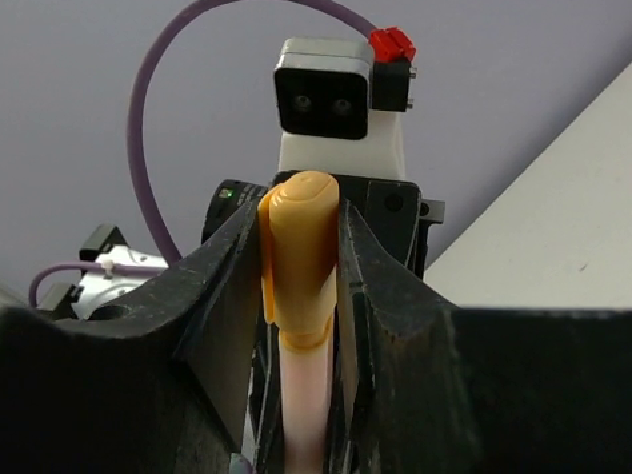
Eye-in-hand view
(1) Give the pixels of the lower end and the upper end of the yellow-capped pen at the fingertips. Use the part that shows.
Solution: (310, 473) and (295, 171)
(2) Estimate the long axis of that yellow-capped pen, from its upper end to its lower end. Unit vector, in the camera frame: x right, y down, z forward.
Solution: (0.03, 0.84, 0.54)
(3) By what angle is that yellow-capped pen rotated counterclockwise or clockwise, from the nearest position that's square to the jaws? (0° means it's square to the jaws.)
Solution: Counterclockwise by 1°.
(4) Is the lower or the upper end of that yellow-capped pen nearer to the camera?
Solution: The upper end.
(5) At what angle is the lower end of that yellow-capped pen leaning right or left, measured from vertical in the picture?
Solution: Right by 3°.
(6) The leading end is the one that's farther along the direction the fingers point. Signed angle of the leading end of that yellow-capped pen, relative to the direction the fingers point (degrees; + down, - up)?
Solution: -63
